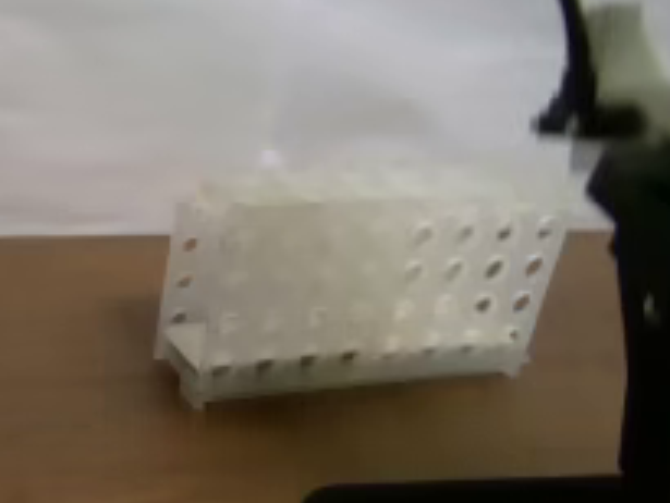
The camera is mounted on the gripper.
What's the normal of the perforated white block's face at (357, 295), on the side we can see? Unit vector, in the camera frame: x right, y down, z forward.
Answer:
[0.44, 0.38, -0.81]
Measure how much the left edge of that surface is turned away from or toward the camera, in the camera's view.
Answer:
Toward by 30°
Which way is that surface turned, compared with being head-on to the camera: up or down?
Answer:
Down
